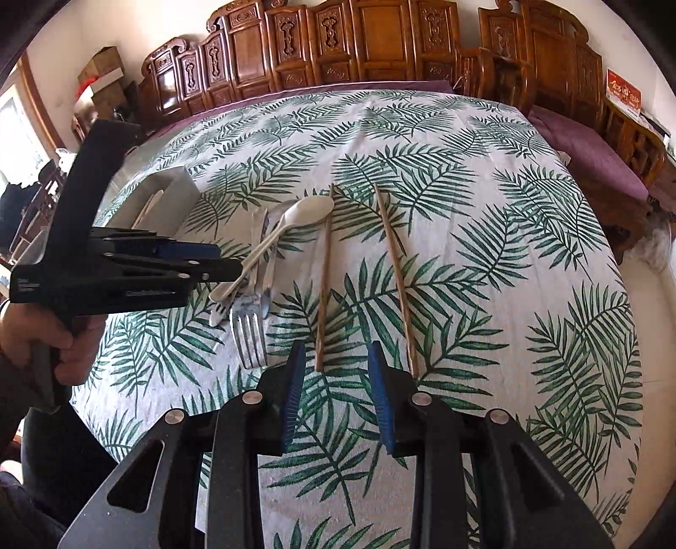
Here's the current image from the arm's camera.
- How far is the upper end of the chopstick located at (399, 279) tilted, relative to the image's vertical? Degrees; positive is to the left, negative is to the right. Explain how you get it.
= Ends: upper (376, 182); lower (416, 378)
Result: 12
